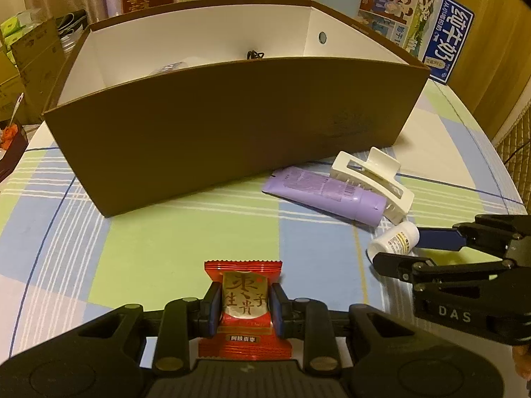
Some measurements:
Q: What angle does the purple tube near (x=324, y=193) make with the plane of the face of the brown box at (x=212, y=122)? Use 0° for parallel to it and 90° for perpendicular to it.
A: 49 degrees
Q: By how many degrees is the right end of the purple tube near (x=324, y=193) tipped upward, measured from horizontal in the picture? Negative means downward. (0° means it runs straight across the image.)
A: -18
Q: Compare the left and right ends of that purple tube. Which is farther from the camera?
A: left
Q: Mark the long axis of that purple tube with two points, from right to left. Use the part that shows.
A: (x=383, y=213) and (x=265, y=175)
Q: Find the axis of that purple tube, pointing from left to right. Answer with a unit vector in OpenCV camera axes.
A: [0.87, 0.29, -0.40]
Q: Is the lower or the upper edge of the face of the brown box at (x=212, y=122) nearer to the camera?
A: upper
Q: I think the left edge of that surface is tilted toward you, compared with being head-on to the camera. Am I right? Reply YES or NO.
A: YES
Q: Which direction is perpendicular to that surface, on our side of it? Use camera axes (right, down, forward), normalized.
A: [0.38, 0.77, -0.51]
